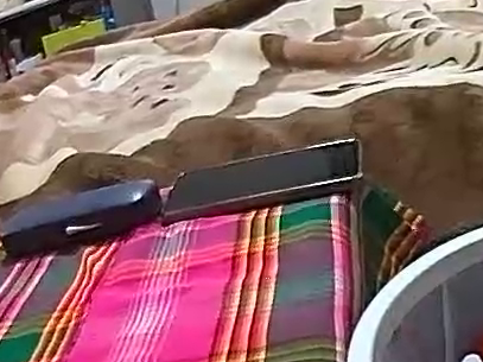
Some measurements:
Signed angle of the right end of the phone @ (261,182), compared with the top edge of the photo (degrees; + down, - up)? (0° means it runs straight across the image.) -11
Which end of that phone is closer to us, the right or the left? The right end
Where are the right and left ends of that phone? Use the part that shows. (363,162) and (160,203)
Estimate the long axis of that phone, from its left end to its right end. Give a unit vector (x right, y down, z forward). [0.96, -0.18, -0.21]
